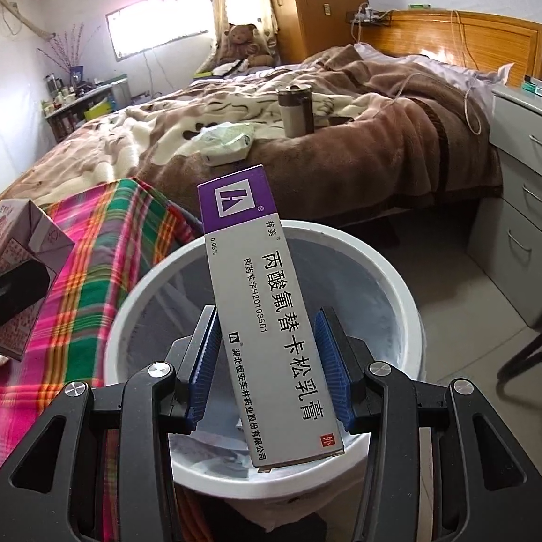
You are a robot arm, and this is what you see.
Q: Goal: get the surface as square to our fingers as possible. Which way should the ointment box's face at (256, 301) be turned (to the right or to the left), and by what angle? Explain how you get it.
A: Normal (right, down, forward): (-0.16, -0.35, -0.92)
Fingers: (-0.02, -0.34, 0.94)
Result: turn it 14 degrees right
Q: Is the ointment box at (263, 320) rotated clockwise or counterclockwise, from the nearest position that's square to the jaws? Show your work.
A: Ends: upper (229, 171); lower (301, 465)
Axis, lower to upper (right, down, forward): (-0.24, -0.89, 0.39)
Fingers: (-0.02, -0.34, 0.94)
Result: CCW
